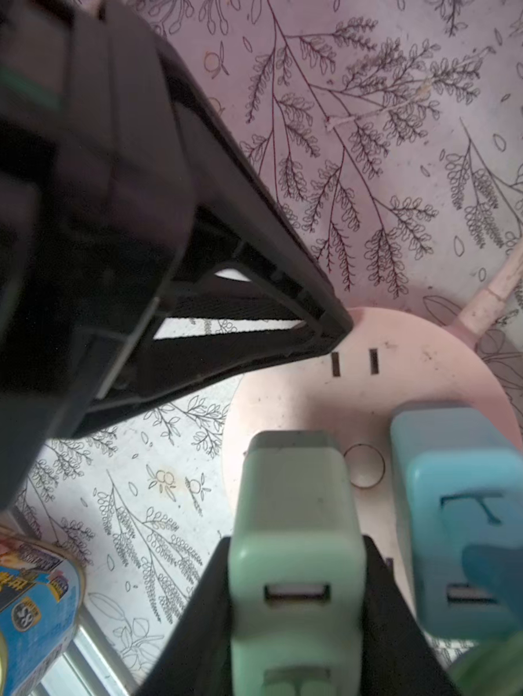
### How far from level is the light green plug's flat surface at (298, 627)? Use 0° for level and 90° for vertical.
12 degrees.

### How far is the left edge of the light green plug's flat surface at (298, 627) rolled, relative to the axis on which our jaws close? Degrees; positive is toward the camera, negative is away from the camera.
0

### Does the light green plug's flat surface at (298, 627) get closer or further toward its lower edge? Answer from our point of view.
Further.

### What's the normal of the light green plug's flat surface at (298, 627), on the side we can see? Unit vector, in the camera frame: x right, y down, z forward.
[-0.09, 0.18, -0.98]

